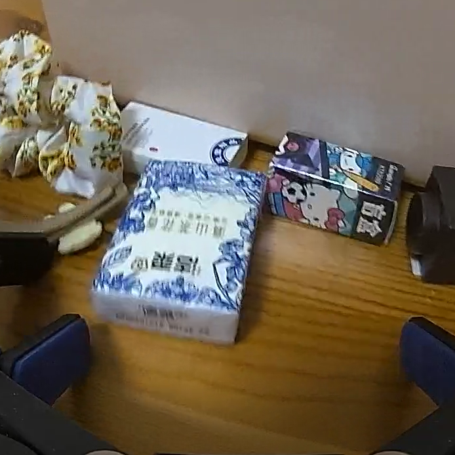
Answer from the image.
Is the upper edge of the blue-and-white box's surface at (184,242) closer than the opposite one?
No
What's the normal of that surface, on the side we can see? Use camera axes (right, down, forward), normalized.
(-0.03, -0.66, -0.75)
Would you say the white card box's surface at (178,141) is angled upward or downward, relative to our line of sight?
Up
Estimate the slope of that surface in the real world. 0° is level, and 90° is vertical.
1 deg
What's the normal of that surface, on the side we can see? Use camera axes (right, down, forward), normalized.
(0.01, -0.65, -0.76)
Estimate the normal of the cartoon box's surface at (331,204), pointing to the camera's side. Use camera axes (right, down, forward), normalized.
(-0.39, 0.60, -0.70)
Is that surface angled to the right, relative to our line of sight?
No
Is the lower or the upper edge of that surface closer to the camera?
Upper
